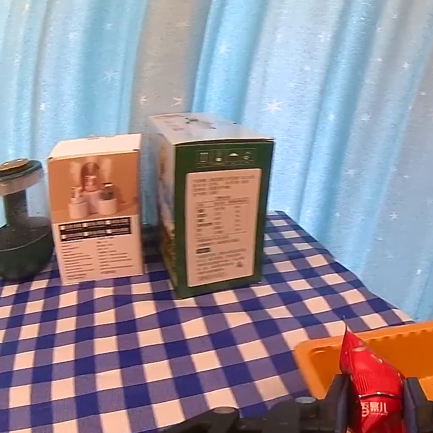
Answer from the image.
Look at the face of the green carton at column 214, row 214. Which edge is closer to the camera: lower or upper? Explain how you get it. Normal (right, down, forward): (0.29, 0.36, -0.89)
Result: Upper
